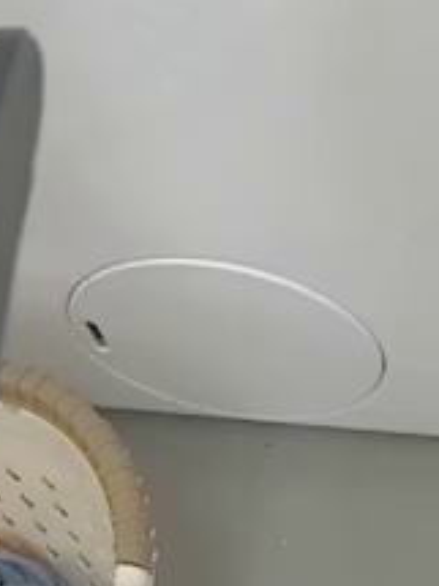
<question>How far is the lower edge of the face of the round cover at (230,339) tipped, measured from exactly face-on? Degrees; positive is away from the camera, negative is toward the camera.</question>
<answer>62</answer>
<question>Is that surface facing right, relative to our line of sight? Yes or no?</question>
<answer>No.</answer>
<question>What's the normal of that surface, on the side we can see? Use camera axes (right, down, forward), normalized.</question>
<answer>[-0.20, 0.85, -0.49]</answer>
